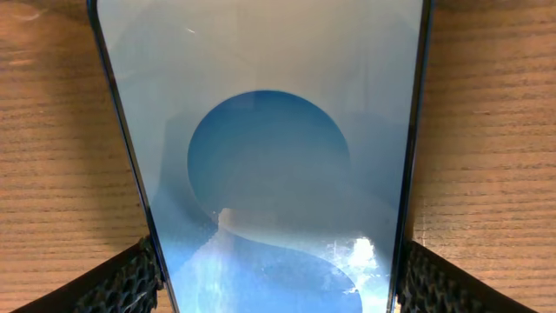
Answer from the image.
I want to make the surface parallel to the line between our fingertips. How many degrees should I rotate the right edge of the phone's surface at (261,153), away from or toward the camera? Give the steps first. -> Normal (right, down, forward): [-0.04, 0.36, -0.93]
Line between the fingertips: [1.00, 0.01, -0.01]
Result: turn it 2 degrees away from the camera
